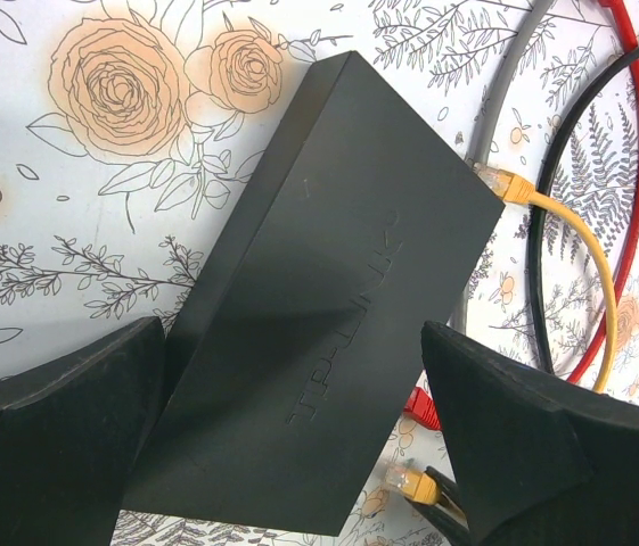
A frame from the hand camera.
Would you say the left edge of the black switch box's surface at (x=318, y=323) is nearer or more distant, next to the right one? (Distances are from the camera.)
Nearer.

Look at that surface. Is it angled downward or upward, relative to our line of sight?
Down.

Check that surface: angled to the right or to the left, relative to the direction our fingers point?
Right.

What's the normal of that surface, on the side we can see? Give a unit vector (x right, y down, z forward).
x=0.54, y=0.21, z=-0.81

